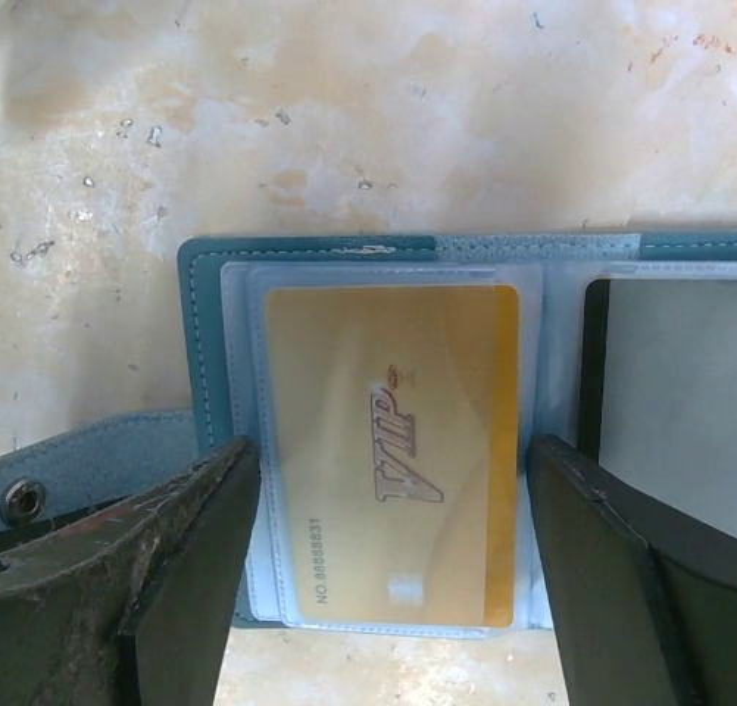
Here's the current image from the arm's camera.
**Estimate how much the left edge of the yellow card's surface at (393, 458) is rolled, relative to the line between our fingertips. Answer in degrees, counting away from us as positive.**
6

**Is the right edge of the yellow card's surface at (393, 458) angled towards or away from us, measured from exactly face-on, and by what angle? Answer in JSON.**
{"direction": "towards", "degrees": 8}

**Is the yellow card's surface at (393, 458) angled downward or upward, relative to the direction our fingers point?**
Up

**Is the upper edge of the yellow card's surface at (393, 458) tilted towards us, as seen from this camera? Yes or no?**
Yes

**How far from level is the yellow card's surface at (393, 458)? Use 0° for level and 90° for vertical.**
3 degrees

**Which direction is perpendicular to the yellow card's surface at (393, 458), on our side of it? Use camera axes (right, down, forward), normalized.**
x=-0.16, y=0.29, z=-0.94

